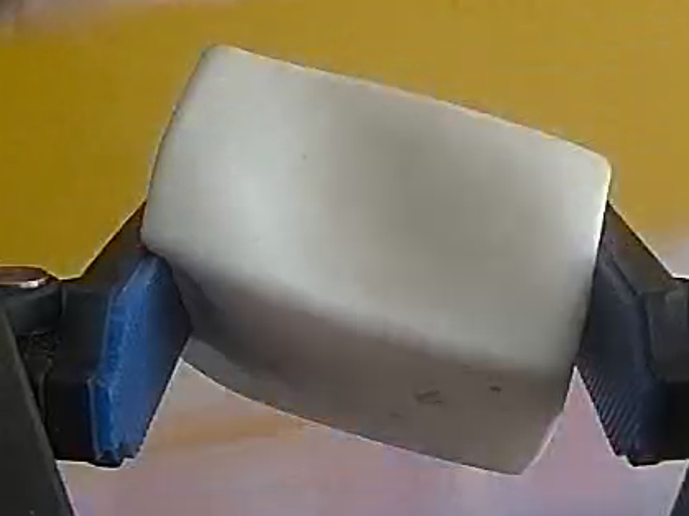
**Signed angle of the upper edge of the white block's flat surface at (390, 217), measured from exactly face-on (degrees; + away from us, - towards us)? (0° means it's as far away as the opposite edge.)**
23

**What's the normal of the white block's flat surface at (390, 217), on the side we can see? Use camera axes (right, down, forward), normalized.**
[-0.04, -0.36, -0.93]

